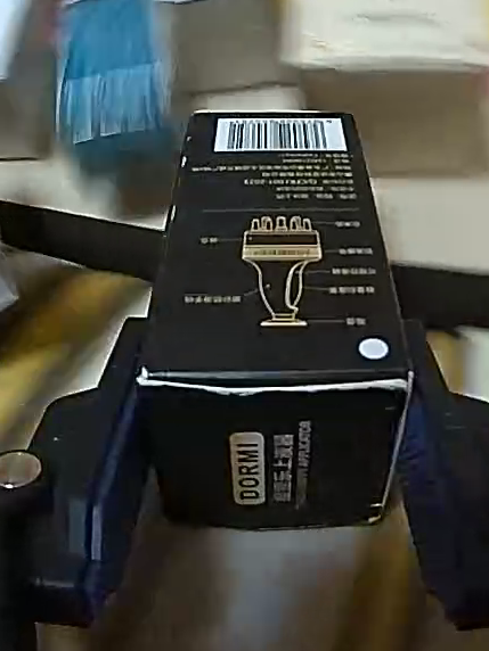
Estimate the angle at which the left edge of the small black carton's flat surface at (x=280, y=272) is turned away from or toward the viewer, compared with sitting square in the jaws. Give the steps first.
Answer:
Normal (right, down, forward): (-0.03, -0.67, -0.74)
Line between the fingertips: (1.00, 0.01, -0.03)
Result: 1° away
